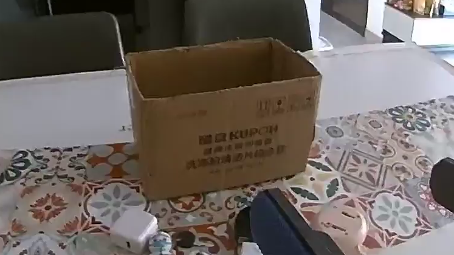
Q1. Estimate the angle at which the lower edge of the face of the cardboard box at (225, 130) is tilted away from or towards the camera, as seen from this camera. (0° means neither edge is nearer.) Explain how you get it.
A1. Normal (right, down, forward): [0.30, 0.55, -0.78]
Result: 36 degrees away

